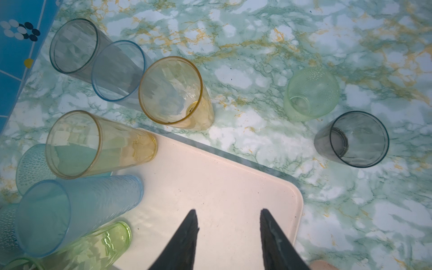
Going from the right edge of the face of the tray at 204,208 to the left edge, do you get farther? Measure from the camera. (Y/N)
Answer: Y
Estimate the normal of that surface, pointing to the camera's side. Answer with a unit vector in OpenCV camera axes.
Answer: [-0.19, -0.13, -0.97]
